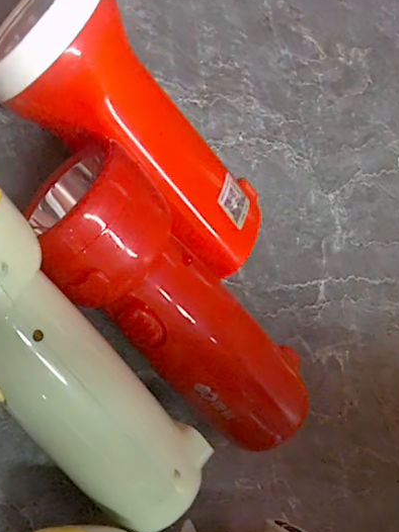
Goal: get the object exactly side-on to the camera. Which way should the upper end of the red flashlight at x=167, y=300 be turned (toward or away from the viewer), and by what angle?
turn it away from the viewer by 35 degrees

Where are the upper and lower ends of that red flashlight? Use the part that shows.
x=50, y=179 and x=295, y=432

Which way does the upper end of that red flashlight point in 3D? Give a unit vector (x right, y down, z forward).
(-0.57, -0.62, -0.54)

